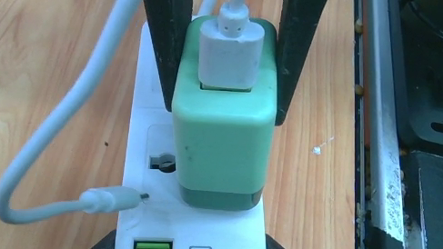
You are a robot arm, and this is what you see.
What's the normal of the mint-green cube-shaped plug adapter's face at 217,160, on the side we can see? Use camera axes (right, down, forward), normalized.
(-0.09, 0.73, -0.67)
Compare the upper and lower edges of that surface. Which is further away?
the lower edge
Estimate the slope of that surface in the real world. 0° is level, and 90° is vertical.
86°
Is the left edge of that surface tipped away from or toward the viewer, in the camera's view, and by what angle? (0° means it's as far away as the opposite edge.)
9° away from the viewer
